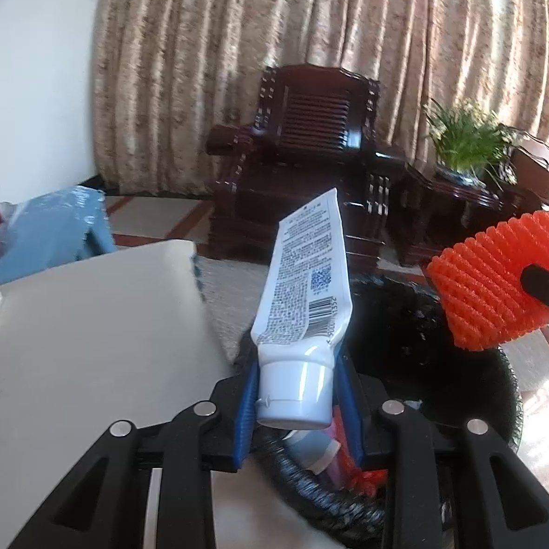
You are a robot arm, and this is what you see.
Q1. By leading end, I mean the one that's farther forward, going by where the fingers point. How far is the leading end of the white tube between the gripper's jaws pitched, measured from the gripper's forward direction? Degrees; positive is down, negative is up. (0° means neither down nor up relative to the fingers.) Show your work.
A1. Ends: upper column 314, row 186; lower column 289, row 429
Axis, lower to upper (right, down, forward): (0.15, -0.66, 0.74)
Fingers: (0.07, -0.24, 0.97)
Result: -27

